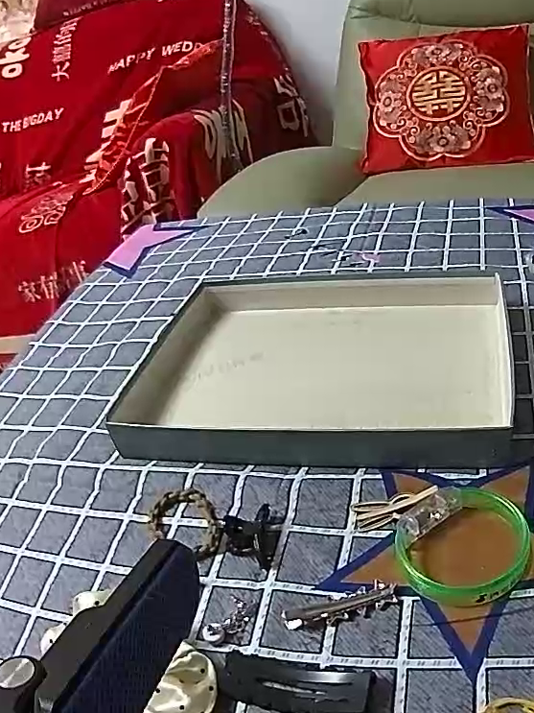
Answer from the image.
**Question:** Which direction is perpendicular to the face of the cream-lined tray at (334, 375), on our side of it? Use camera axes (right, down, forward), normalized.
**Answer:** [-0.20, -0.81, -0.55]

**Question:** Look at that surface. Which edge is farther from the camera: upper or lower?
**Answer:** Upper.

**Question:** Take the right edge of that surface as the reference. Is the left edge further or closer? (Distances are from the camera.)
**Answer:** Further.

